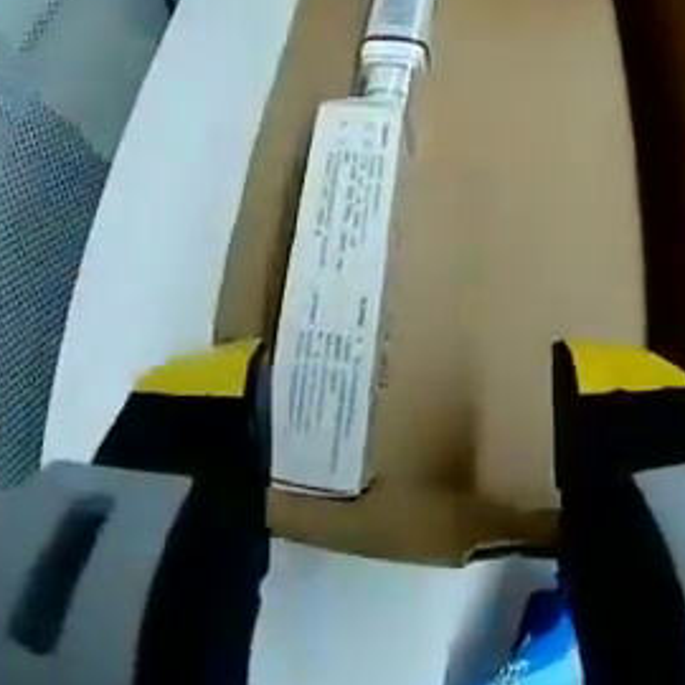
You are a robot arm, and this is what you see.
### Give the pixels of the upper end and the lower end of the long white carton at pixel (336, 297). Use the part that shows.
(360, 97) and (317, 495)

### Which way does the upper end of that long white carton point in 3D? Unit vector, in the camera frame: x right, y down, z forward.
x=0.10, y=-0.99, z=0.12

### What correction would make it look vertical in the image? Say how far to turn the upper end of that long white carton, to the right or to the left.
Turn it 6° left.

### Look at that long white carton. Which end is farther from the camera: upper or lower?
Upper.

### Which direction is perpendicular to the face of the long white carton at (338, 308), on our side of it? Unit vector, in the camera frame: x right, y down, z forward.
x=-0.18, y=-0.13, z=-0.97

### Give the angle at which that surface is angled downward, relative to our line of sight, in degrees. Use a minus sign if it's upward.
-12

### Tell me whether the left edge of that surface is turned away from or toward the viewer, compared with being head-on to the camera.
Away.

